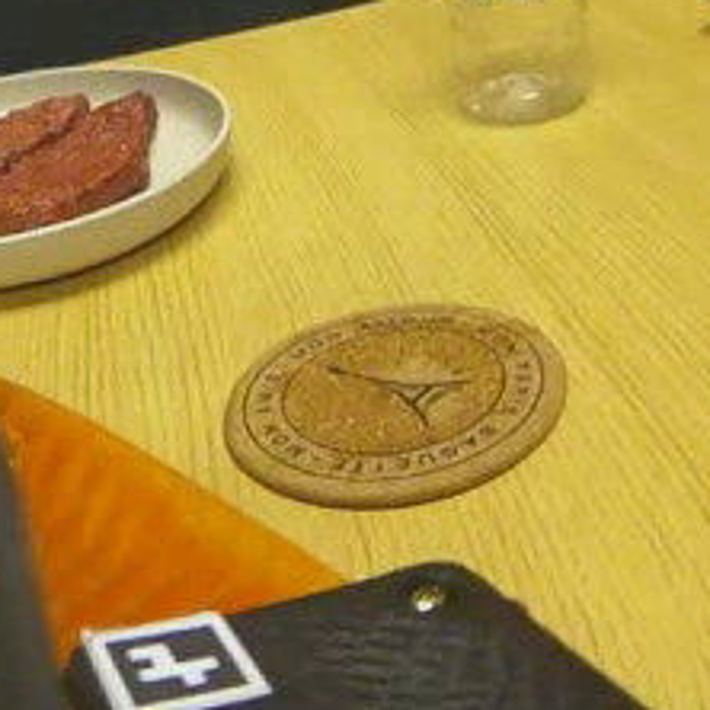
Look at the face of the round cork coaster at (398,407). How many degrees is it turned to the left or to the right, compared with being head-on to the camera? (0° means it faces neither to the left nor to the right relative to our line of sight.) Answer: Left by 1 degree
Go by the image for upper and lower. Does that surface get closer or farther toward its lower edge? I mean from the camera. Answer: Closer
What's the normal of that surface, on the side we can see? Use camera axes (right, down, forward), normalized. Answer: [-0.04, -0.77, -0.64]
